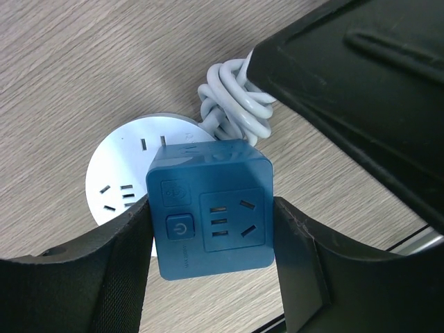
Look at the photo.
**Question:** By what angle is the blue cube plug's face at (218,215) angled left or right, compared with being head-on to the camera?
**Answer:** 5° right.

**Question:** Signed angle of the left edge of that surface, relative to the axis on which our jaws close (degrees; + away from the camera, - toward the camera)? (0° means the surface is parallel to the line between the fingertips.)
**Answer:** -5

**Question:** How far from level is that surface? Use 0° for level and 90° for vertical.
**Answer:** 1°.

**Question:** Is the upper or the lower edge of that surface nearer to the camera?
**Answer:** Upper.

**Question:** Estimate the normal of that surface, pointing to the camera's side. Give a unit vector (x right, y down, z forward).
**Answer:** [0.10, 0.21, -0.97]

